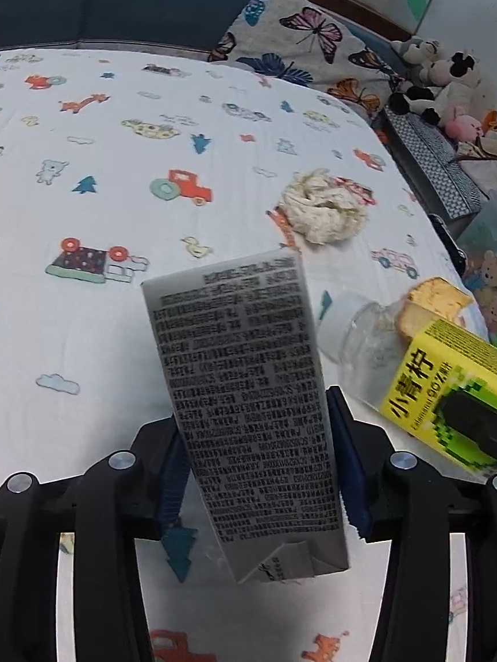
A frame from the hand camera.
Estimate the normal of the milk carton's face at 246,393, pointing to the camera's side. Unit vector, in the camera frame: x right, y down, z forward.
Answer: x=-0.06, y=0.18, z=-0.98
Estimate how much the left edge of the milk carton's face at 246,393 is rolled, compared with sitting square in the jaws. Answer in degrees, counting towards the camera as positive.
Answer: -2
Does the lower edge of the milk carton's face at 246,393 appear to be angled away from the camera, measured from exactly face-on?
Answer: Yes
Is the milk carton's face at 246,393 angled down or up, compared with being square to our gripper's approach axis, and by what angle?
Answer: 9° up
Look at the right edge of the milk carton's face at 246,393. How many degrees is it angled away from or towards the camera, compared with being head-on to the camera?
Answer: 4° towards
